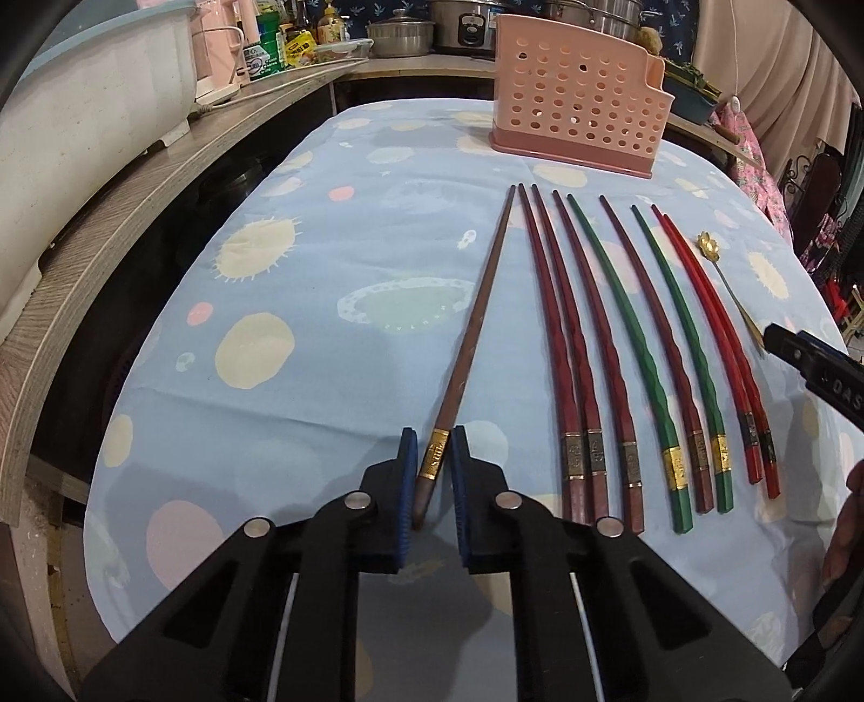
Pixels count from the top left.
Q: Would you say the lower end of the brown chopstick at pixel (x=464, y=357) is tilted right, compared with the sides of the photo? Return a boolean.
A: False
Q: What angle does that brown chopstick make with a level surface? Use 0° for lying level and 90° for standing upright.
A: 0 deg.
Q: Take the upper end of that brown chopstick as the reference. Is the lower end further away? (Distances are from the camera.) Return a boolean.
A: False
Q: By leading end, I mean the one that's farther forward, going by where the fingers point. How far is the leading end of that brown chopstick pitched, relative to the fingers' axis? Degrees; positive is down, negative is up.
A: -42
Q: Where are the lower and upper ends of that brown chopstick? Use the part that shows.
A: (x=410, y=527) and (x=512, y=185)
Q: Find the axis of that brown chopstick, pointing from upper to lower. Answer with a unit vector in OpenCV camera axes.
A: [-0.30, 0.80, -0.52]
